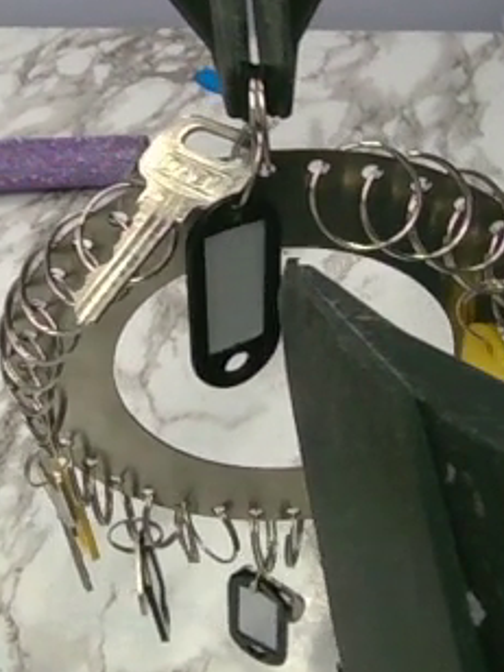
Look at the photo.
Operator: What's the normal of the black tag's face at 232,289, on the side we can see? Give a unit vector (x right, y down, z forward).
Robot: (0.48, 0.43, -0.76)
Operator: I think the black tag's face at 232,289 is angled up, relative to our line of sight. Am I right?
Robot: no
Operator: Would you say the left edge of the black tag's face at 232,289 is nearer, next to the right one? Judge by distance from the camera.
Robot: yes
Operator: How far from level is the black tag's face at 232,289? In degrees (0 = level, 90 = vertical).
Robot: 79 degrees
